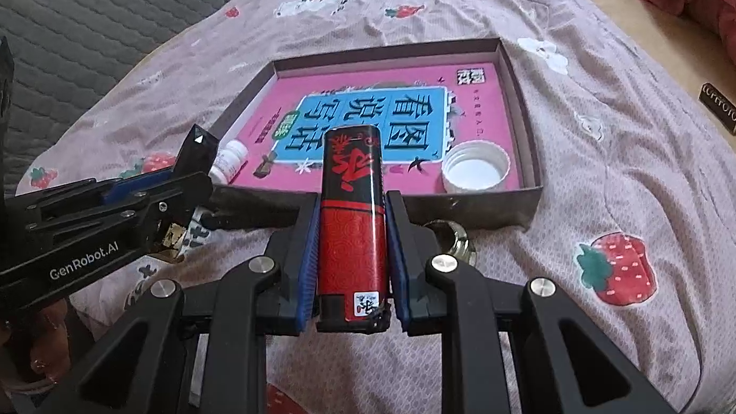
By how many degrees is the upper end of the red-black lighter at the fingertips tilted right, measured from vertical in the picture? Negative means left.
1
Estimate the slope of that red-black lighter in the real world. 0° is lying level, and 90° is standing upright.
11°
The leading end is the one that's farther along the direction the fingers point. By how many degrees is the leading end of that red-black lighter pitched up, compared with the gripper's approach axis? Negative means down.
35
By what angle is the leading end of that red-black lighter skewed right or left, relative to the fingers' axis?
right by 1°
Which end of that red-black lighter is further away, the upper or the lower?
the upper end
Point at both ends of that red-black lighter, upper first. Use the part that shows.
354,125 and 352,333
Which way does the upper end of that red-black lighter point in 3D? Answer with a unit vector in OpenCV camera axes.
(-0.01, -0.91, 0.42)
